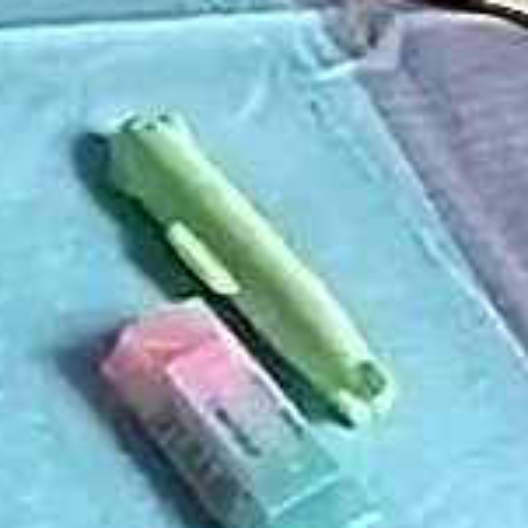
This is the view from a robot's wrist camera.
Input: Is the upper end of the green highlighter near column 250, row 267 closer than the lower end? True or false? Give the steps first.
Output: Ends: upper column 118, row 122; lower column 378, row 415
Axis, lower to upper (right, down, forward): (-0.67, -0.71, 0.23)
Result: False
